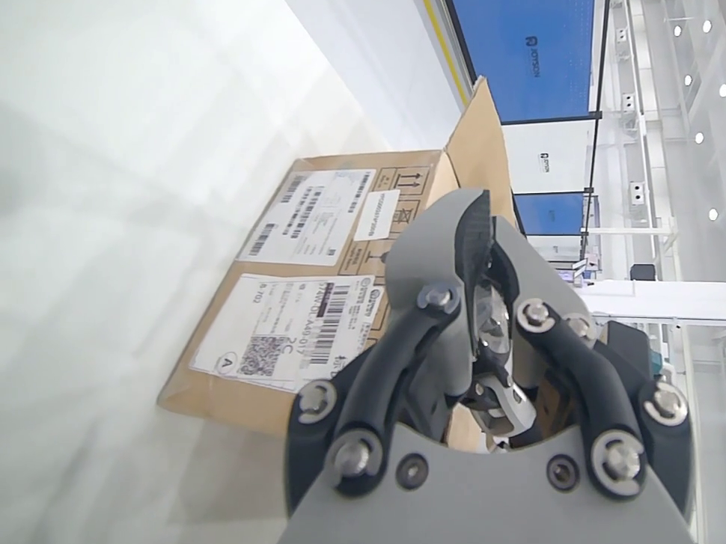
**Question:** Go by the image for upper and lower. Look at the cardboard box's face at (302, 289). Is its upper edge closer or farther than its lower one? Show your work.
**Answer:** Normal (right, down, forward): (-0.44, -0.46, -0.77)
Result: Farther

